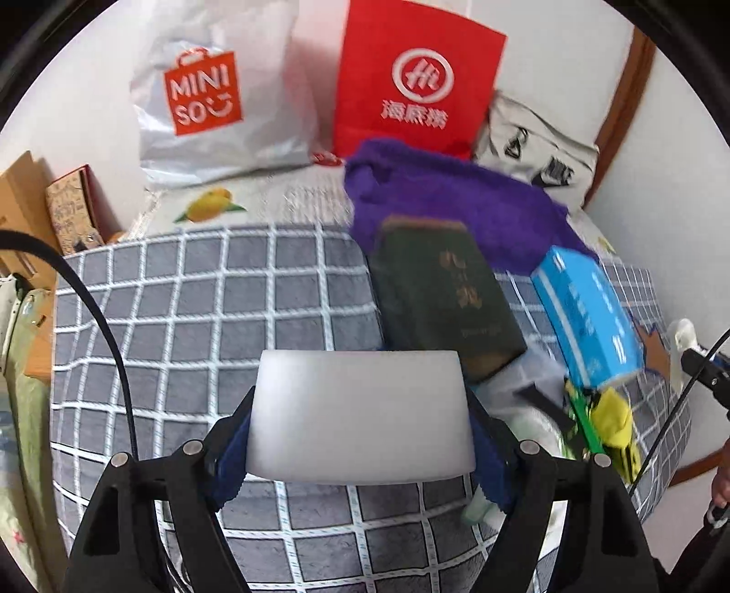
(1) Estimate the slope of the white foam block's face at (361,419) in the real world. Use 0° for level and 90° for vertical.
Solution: 2 degrees
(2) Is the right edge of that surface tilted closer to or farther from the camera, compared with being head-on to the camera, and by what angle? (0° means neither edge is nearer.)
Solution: 8 degrees farther
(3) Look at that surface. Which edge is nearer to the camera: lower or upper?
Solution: Lower
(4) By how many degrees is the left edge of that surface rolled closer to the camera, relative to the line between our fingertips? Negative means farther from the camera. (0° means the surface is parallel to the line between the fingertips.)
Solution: 7
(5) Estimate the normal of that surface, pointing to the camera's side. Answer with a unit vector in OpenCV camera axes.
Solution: (0.14, -0.64, -0.76)
